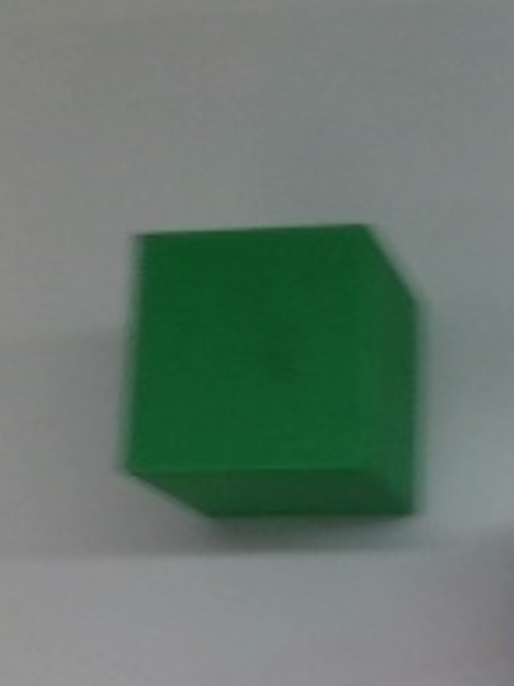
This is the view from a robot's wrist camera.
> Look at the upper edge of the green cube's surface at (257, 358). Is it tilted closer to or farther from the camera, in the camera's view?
Farther.
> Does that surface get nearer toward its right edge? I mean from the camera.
Yes.
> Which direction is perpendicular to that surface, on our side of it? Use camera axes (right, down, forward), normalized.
x=-0.28, y=-0.30, z=-0.91
